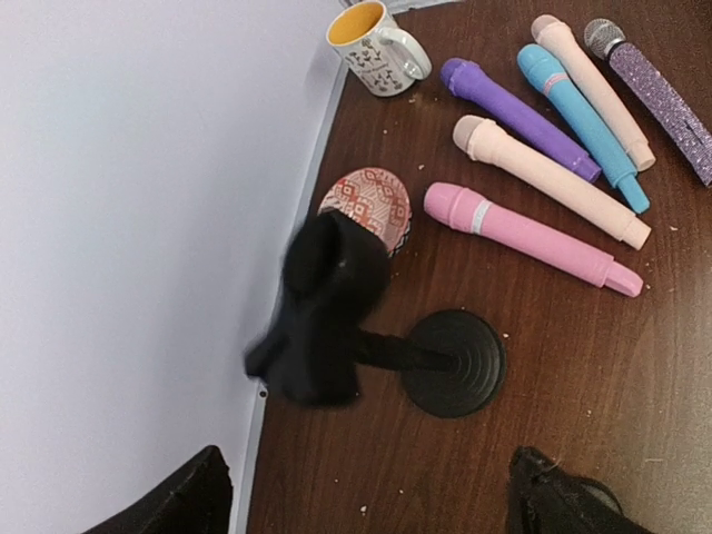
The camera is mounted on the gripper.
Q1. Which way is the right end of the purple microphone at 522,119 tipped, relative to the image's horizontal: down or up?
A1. down

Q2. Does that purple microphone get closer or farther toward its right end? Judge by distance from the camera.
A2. closer

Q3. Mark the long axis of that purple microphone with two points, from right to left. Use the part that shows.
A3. 596,178 and 442,67

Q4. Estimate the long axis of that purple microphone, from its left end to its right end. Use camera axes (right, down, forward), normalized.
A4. x=0.53, y=0.70, z=-0.48

